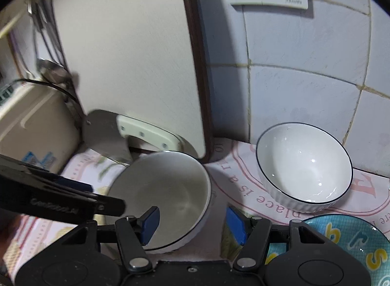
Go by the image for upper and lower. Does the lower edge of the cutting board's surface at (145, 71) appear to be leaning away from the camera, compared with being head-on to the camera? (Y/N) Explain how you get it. Normal (right, down, forward): x=-0.42, y=0.54, z=-0.73
Result: Y
